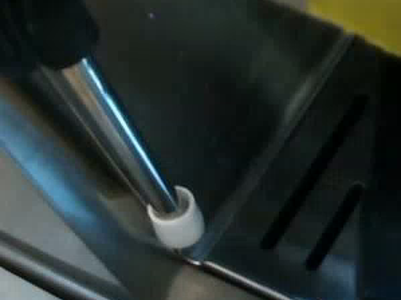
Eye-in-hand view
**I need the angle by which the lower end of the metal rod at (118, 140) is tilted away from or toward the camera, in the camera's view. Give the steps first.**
Ends: lower (168, 215); upper (64, 60)
Axis, upper to lower (right, down, forward): x=0.22, y=0.48, z=0.85
Result: away by 56 deg

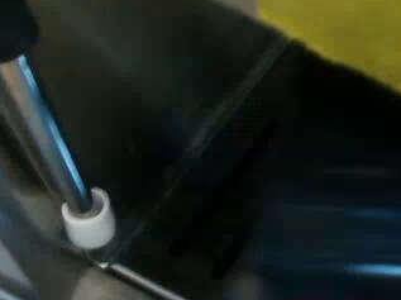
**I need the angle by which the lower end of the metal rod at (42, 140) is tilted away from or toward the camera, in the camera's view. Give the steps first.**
Ends: lower (79, 215); upper (3, 61)
Axis, upper to lower (right, down, forward): x=0.08, y=0.51, z=0.85
Result: away by 56 deg

